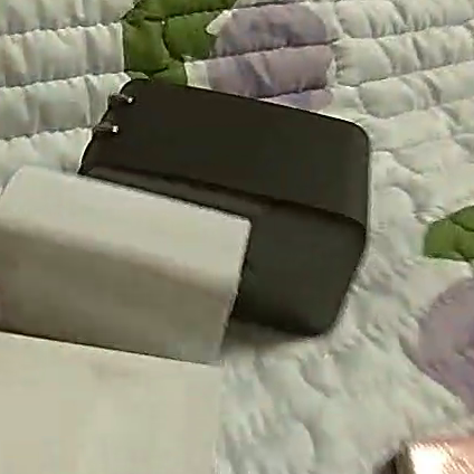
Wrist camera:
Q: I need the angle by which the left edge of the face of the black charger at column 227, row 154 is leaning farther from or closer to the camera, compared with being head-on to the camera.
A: 8° closer to the camera.
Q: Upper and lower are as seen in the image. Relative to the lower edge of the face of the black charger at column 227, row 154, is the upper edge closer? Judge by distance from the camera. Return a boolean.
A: False
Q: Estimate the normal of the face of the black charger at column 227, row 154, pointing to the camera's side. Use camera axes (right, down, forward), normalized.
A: (0.11, -0.65, -0.76)
